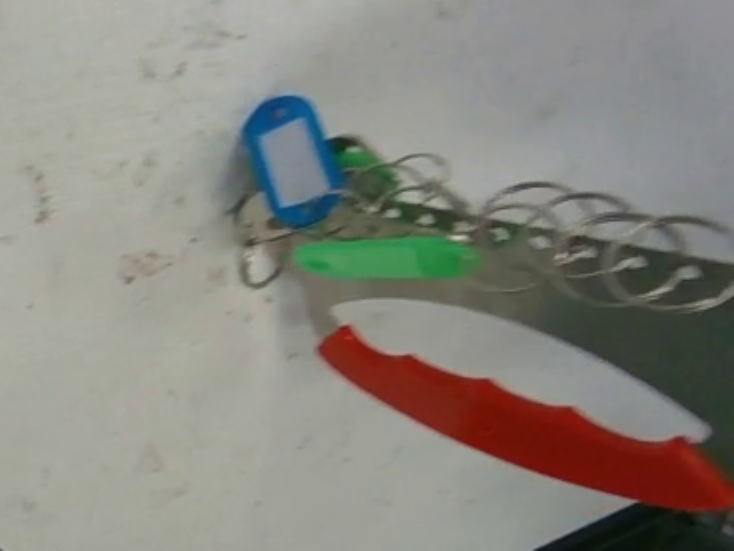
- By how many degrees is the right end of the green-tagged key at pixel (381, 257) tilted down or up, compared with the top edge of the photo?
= 0°
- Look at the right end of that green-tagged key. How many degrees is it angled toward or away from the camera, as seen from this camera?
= 43° toward
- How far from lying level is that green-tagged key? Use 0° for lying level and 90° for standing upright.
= 72°
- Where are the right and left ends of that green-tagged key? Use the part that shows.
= (477, 256) and (293, 258)
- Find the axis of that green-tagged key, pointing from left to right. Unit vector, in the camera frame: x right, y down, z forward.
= x=0.73, y=0.02, z=-0.68
